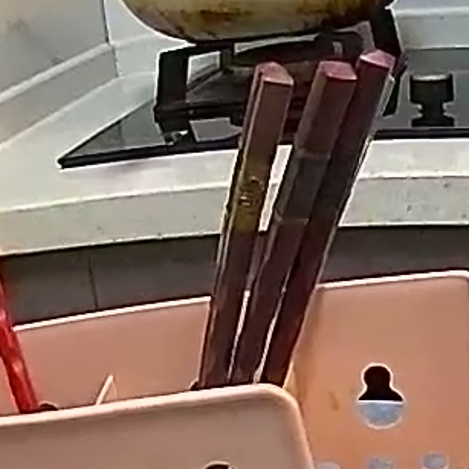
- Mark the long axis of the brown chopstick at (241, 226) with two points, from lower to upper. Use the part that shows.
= (212, 390) and (276, 63)
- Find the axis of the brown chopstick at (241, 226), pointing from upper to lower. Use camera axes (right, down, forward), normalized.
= [-0.15, 0.90, 0.41]
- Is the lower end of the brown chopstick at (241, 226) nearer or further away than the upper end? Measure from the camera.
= further away
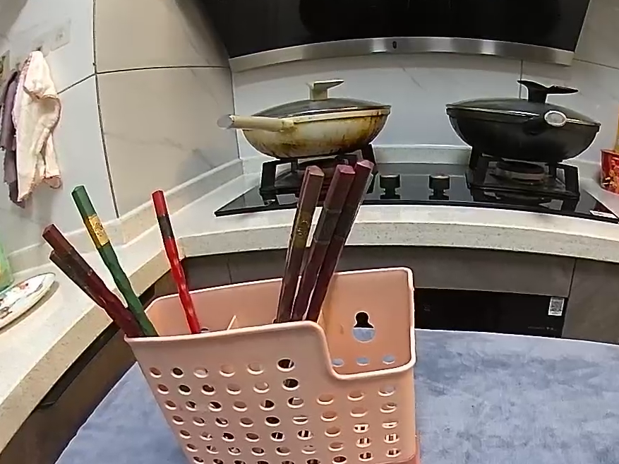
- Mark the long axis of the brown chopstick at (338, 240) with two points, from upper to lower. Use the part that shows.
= (370, 161) and (309, 321)
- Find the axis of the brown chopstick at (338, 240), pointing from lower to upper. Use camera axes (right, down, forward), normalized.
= [0.24, -0.81, -0.53]
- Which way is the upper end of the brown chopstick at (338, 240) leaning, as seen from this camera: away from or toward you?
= toward
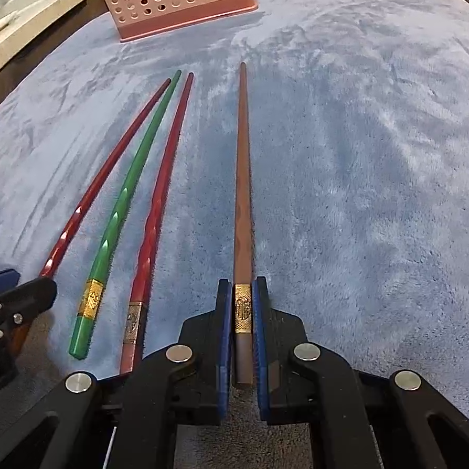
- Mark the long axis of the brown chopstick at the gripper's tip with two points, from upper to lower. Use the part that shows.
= (242, 62) and (244, 387)
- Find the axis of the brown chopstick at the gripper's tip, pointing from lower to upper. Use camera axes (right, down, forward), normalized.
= [0.01, -0.80, 0.61]
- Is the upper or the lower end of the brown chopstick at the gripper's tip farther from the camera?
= upper
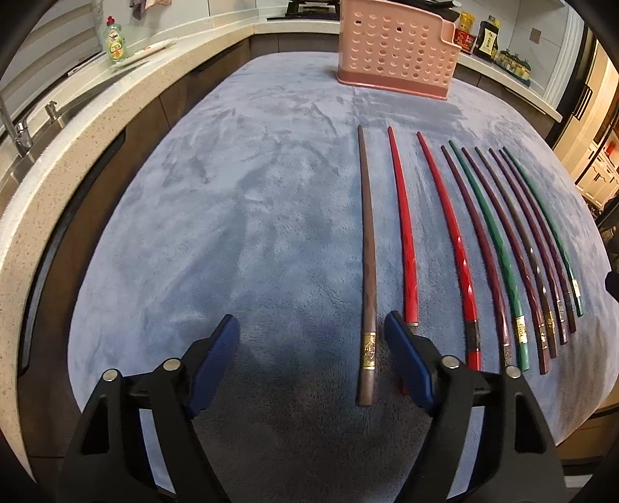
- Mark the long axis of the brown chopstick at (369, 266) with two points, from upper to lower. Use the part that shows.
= (359, 125) and (364, 406)
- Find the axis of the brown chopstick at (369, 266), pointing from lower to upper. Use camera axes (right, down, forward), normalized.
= [0.10, -0.86, 0.50]
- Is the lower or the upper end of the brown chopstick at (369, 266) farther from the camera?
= upper
